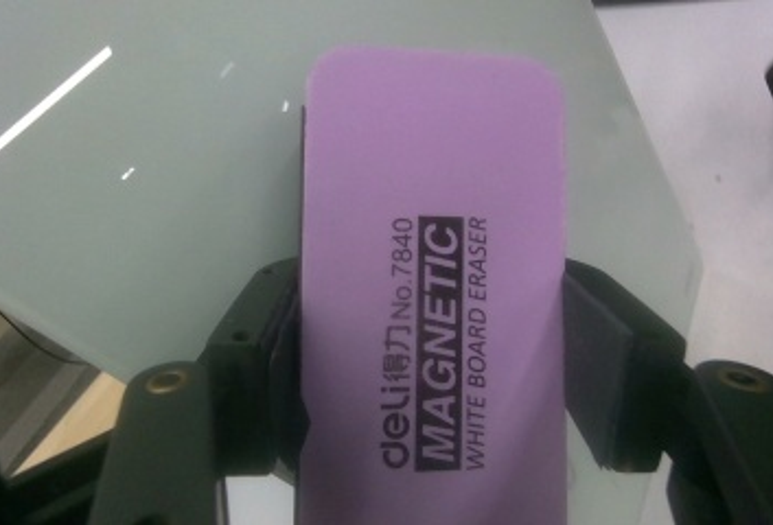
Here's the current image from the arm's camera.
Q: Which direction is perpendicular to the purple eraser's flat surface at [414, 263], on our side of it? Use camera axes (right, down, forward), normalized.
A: [0.12, -0.07, -0.99]
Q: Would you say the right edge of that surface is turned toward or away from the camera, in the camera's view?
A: away
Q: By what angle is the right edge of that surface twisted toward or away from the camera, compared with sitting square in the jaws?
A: 6 degrees away
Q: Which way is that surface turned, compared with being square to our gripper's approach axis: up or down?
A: up
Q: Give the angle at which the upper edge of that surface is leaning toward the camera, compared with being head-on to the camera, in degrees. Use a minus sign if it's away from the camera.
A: -4
